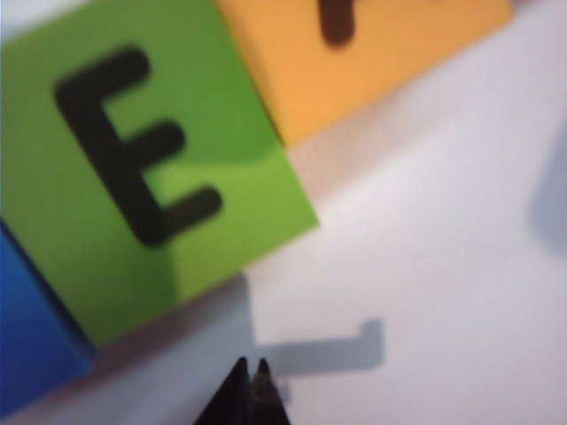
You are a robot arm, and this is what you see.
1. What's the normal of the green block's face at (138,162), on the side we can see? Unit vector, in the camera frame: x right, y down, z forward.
(0.15, 0.22, -0.96)
